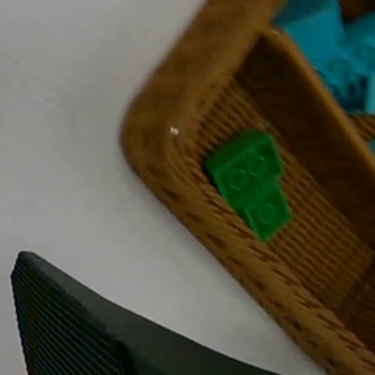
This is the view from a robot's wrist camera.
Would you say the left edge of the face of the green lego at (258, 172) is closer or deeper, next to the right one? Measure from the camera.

closer

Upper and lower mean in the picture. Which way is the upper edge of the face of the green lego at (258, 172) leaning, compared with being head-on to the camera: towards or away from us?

towards

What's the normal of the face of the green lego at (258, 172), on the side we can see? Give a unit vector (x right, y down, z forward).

(0.69, 0.15, -0.71)

